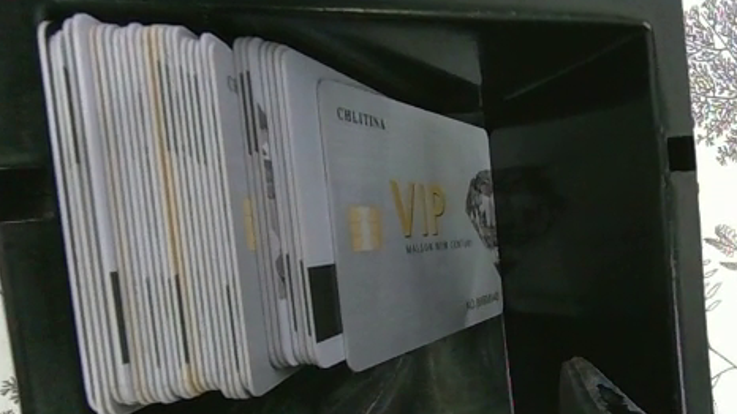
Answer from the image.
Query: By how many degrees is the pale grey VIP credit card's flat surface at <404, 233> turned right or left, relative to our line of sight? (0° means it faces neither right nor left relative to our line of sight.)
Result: 62° right.
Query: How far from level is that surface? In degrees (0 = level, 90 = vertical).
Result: 45°.
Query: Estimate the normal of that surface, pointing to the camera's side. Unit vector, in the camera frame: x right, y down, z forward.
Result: [0.86, -0.11, -0.50]
